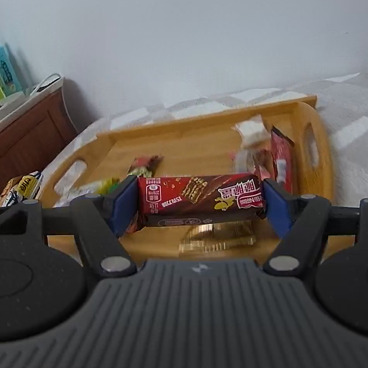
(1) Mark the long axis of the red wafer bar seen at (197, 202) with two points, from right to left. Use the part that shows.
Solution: (264, 196) and (130, 204)
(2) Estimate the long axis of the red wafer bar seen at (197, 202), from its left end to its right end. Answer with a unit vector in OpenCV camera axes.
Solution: [1.00, -0.05, 0.09]
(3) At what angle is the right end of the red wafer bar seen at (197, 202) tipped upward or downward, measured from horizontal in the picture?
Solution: Up by 4°
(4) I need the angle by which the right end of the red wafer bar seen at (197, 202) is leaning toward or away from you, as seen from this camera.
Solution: Away by 8°
